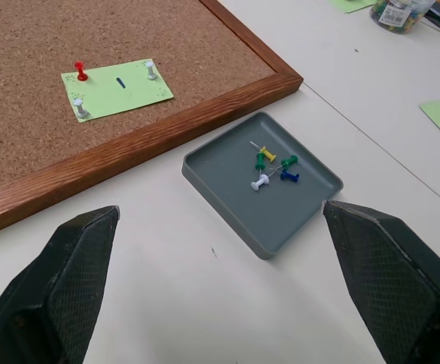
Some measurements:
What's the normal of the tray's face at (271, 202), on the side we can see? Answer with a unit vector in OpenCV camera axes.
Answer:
x=0.28, y=-0.48, z=-0.83
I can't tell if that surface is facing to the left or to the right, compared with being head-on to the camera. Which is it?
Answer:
To the right.
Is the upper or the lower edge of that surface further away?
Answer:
The upper edge.
